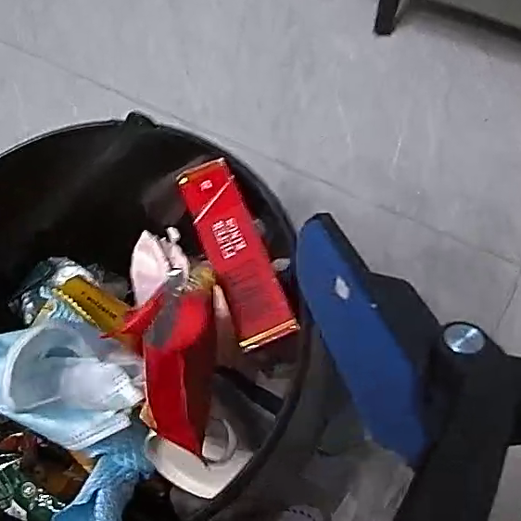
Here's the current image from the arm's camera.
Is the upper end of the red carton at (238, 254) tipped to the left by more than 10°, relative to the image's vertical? Yes
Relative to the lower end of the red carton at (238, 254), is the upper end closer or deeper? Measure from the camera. Deeper
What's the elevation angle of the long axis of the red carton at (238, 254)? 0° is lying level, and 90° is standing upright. 2°
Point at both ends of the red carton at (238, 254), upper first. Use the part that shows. (199, 164) and (275, 344)
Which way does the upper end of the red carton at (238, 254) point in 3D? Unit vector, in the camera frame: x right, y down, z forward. (-0.38, -0.83, 0.42)
